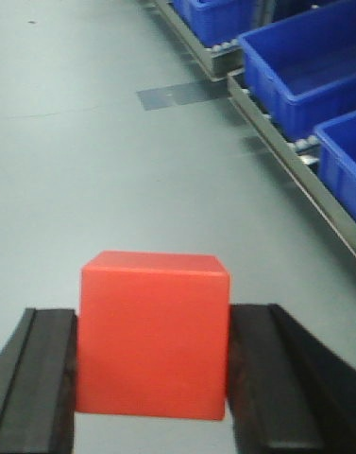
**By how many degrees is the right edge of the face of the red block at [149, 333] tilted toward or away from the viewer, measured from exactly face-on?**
Away from the viewer by 2 degrees.

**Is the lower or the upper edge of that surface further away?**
The lower edge.

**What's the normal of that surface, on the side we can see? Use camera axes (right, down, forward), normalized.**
x=0.09, y=0.20, z=-0.98

